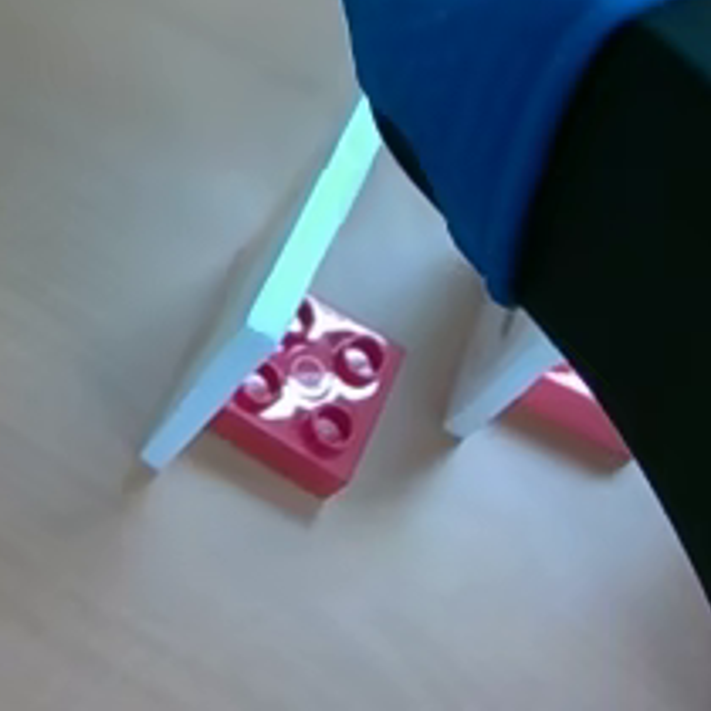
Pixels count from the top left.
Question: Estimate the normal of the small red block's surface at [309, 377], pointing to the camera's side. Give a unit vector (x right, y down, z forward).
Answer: (0.15, -0.34, -0.93)

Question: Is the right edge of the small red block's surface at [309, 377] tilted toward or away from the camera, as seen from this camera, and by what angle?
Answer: away by 7°

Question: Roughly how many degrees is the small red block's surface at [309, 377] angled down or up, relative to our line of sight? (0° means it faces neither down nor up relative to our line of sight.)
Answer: up by 19°

